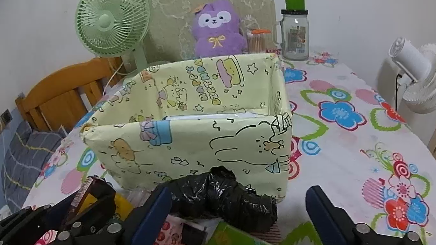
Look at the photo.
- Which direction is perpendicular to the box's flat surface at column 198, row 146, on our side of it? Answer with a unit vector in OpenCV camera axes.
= [-0.14, 0.58, -0.80]
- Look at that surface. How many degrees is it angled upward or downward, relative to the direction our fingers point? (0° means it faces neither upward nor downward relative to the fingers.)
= downward by 25°
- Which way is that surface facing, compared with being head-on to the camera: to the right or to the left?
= to the left
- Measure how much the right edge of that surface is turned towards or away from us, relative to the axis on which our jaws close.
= towards us by 3°
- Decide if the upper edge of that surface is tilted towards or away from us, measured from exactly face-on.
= towards us
